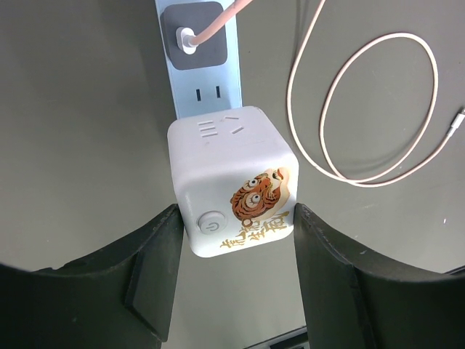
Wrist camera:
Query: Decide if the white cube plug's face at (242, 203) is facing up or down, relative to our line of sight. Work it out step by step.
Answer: Normal (right, down, forward): (0.22, 0.52, -0.83)
Result: down
